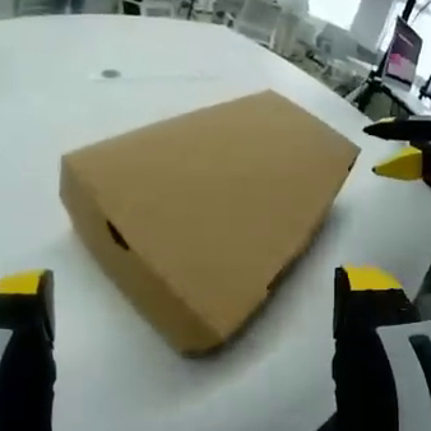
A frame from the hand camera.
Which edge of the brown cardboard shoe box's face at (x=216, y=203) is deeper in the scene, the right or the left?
Right.

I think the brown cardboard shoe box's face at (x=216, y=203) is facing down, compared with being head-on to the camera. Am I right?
No.

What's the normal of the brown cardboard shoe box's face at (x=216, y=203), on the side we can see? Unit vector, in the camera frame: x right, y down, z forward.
(0.30, -0.60, -0.74)

